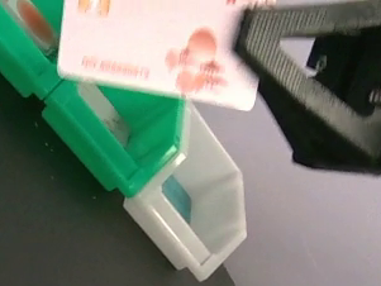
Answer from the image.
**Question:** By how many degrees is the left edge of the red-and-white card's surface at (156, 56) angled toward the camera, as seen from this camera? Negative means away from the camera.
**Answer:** 25

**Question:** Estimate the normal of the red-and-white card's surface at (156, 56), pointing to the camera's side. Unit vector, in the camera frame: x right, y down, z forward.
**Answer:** [0.48, 0.04, -0.88]

